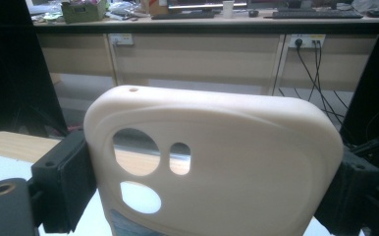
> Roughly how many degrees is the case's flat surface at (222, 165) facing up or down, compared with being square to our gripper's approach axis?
4 degrees down
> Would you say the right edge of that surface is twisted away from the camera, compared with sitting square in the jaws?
no
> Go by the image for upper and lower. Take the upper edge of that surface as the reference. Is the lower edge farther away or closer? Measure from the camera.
farther away
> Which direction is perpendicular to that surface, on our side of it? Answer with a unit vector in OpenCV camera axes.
[-0.14, 0.37, -0.92]
